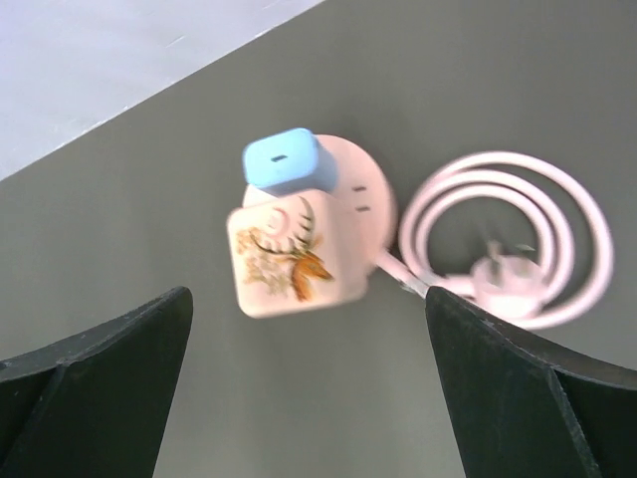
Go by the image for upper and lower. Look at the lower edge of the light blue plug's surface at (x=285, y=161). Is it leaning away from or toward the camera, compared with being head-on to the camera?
toward
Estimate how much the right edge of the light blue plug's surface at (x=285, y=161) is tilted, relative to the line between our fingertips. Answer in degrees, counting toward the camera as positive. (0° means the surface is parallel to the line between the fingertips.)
19
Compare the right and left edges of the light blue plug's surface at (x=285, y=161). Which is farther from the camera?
left
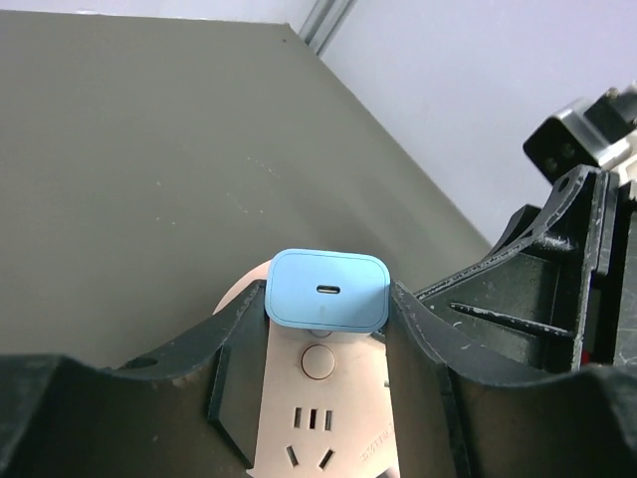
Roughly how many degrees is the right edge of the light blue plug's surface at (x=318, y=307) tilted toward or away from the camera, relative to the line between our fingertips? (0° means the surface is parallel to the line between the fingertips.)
1° away
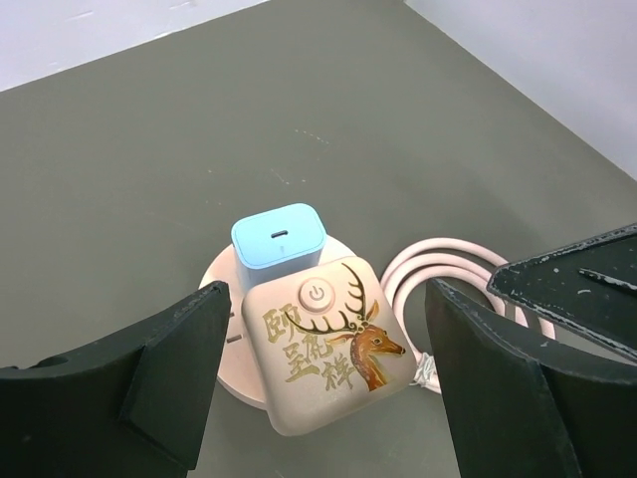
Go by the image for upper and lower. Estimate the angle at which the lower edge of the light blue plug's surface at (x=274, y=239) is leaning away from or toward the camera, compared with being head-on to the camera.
27° toward
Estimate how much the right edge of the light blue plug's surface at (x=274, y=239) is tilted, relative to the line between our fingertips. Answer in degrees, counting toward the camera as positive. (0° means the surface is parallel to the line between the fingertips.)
-10
